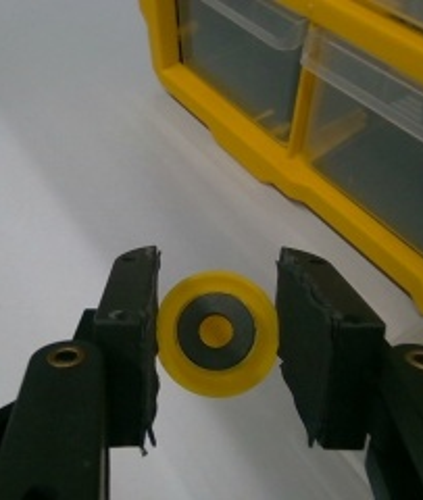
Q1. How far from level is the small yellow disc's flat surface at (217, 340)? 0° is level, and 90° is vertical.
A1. 27°

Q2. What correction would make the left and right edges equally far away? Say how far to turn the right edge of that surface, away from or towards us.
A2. turn it towards us by 9°

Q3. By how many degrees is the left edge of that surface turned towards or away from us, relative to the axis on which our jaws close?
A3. towards by 3°

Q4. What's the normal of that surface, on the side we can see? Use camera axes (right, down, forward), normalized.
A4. x=0.14, y=-0.14, z=-0.98

